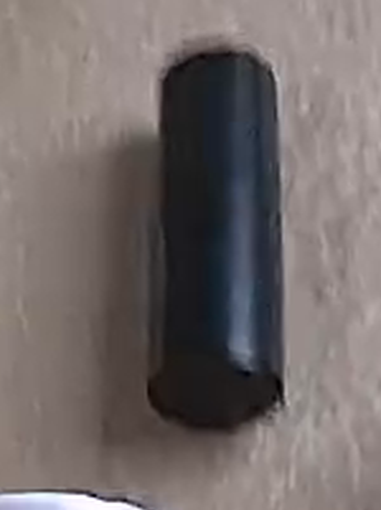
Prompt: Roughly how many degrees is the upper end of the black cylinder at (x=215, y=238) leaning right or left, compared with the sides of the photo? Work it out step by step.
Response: Ends: upper (x=209, y=46); lower (x=219, y=430)
Result: left by 1 degree

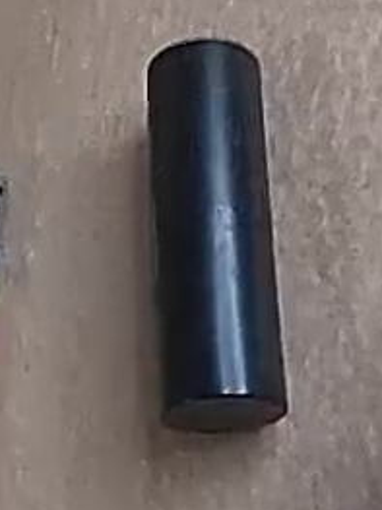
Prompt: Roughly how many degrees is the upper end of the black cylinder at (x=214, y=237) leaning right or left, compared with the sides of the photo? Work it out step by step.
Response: Ends: upper (x=205, y=39); lower (x=228, y=435)
Result: left by 3 degrees

